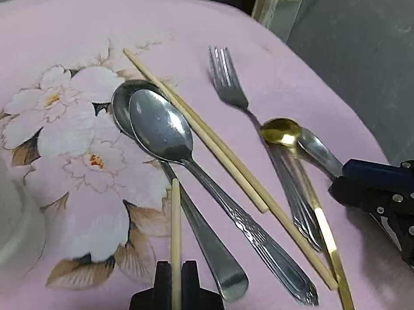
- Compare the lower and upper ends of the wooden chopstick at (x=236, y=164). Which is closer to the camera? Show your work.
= Ends: lower (x=336, y=290); upper (x=122, y=50)
Axis, upper to lower (right, down, forward): x=0.59, y=0.67, z=-0.44
Result: Lower
